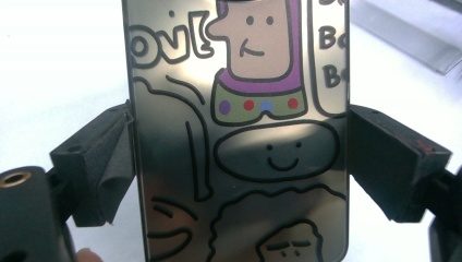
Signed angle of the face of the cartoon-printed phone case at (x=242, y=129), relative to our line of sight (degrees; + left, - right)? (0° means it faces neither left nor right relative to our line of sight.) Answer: -11
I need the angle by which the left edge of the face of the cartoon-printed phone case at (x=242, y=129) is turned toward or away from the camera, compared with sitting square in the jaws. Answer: toward the camera by 8°
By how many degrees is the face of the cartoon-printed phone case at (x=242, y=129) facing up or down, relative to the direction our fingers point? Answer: up by 13°
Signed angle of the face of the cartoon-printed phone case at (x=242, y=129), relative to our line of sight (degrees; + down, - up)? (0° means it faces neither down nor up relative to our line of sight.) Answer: 5
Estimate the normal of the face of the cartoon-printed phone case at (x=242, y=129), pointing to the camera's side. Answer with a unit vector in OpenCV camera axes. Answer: x=0.14, y=0.08, z=-0.99
